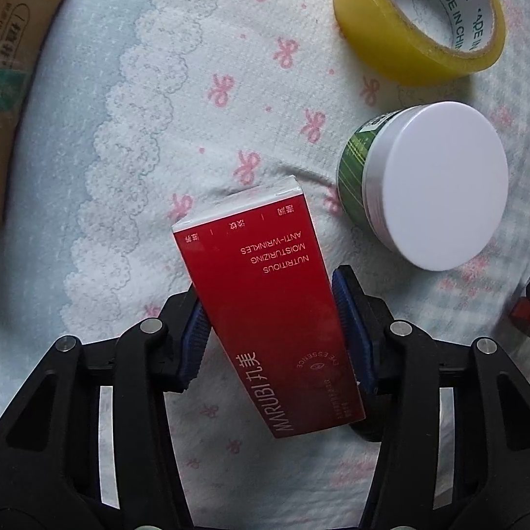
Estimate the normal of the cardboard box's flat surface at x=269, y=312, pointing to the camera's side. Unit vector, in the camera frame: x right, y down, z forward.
x=-0.03, y=0.34, z=-0.94
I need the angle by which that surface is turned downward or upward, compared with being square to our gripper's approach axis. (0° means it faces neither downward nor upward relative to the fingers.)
9 degrees upward
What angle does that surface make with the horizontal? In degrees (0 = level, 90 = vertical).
8 degrees
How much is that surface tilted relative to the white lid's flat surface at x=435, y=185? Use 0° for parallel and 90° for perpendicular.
6 degrees
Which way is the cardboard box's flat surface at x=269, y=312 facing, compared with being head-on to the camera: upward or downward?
downward
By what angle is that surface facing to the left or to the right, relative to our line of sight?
1 degree to the left
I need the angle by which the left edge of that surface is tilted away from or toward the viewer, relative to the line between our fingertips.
0 degrees
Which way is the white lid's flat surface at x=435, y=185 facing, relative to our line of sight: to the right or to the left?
to the right
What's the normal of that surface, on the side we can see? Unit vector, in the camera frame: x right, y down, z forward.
x=0.08, y=0.34, z=-0.94
